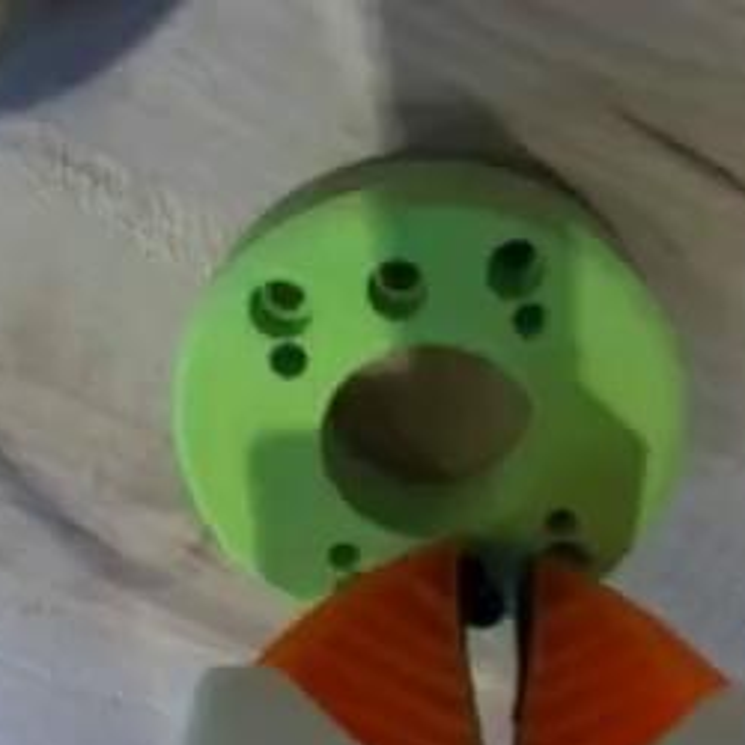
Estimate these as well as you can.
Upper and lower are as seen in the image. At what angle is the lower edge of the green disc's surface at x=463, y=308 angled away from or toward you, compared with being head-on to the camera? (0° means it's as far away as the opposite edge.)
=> 21° away
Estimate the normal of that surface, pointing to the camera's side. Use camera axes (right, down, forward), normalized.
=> (-0.06, 0.42, -0.91)
